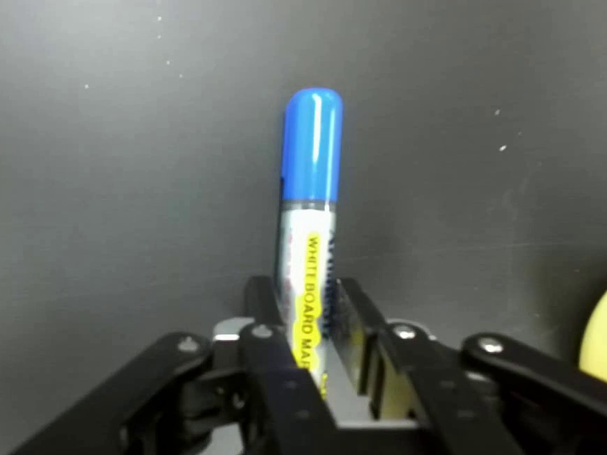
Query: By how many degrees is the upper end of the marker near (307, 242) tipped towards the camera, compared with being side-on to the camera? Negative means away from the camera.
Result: 0
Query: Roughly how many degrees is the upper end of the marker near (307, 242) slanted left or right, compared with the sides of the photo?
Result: 1° right
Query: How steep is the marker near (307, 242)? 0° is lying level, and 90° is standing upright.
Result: 1°
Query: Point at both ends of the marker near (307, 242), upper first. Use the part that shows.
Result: (311, 88) and (304, 393)
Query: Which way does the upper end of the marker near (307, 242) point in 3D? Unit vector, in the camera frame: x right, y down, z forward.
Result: (0.02, -1.00, 0.03)
